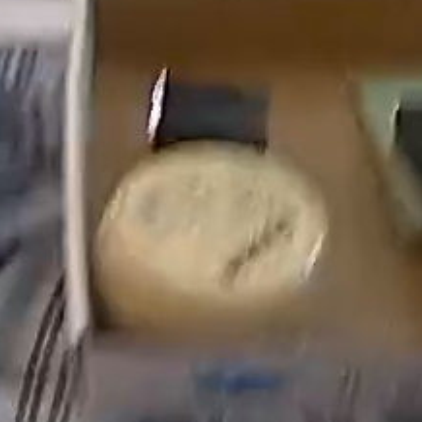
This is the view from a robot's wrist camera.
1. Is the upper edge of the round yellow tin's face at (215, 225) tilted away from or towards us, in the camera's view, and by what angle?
44° away.
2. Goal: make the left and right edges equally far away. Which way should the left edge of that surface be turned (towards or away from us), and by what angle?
Turn it 8° away from us.
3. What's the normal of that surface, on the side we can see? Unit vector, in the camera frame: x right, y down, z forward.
x=0.10, y=-0.70, z=-0.70
